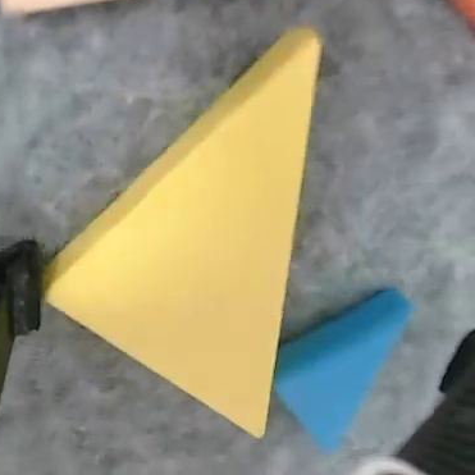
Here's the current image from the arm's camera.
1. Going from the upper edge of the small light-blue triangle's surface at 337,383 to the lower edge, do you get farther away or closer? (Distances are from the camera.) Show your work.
Normal (right, down, forward): x=0.31, y=0.54, z=-0.78
Result: farther away
